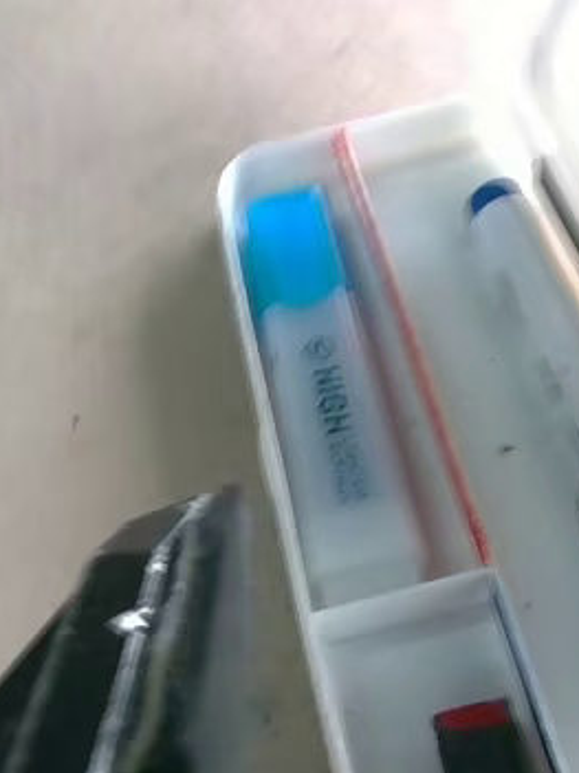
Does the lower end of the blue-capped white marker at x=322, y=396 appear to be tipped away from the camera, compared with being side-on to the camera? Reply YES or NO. NO
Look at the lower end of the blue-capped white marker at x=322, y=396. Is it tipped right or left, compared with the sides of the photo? Right.
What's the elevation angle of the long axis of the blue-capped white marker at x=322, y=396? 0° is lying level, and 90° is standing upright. 8 deg.
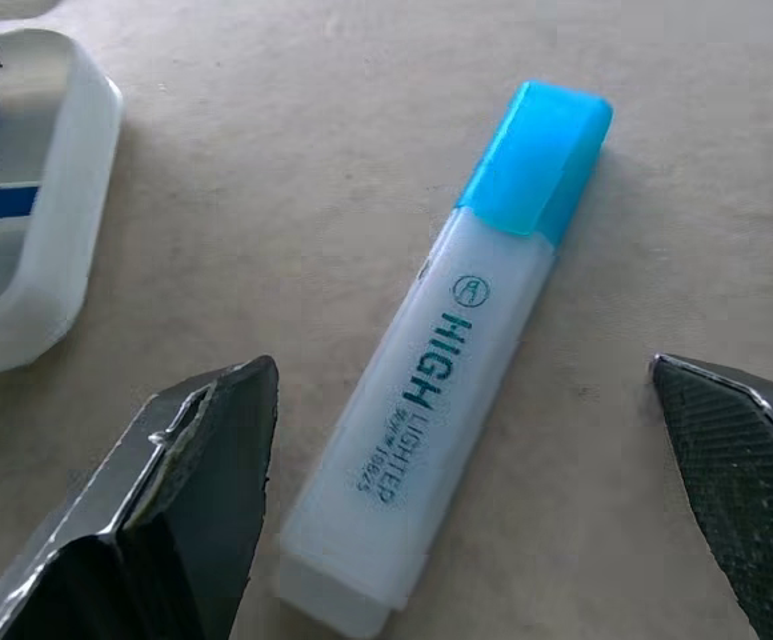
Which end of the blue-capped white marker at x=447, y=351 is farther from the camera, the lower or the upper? The upper end.
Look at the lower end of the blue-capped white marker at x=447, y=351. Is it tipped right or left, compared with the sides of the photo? Left.
